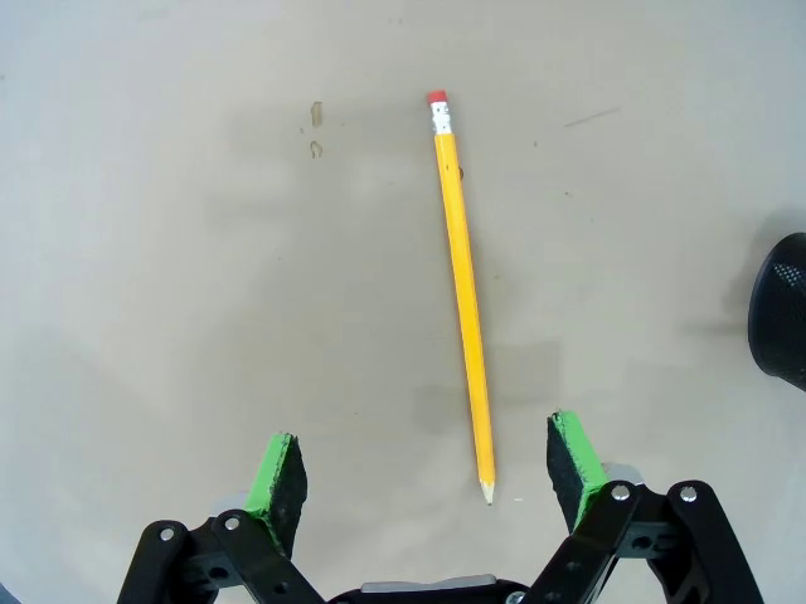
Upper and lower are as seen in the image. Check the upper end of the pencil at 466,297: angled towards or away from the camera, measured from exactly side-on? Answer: towards
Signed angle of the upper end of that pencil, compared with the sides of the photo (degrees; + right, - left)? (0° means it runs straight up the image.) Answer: -7
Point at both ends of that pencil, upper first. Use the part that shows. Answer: 436,91 and 488,504
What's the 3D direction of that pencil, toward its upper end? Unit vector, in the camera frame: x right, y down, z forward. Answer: (-0.15, -0.96, -0.22)
